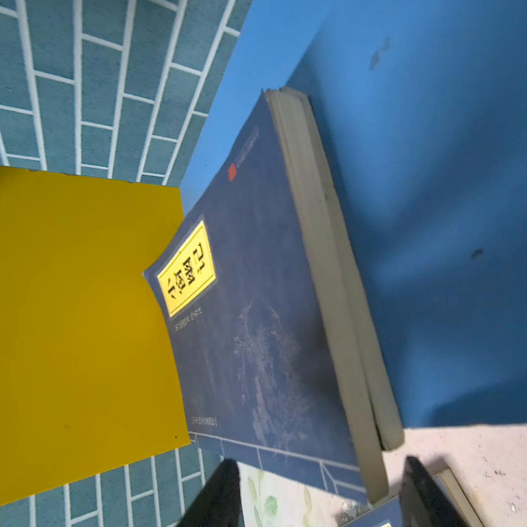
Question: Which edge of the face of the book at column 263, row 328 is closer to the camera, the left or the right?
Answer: Right.

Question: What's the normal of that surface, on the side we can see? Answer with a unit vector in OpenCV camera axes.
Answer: [-0.87, 0.07, -0.48]

